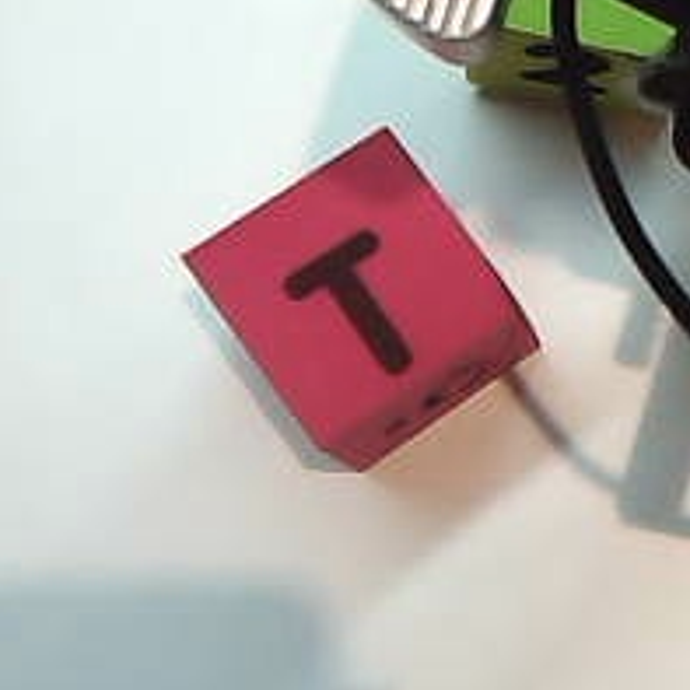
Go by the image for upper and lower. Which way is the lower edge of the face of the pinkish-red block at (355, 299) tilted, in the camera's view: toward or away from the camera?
Toward.

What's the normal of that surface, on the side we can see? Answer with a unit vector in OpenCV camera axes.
x=-0.20, y=-0.16, z=-0.97

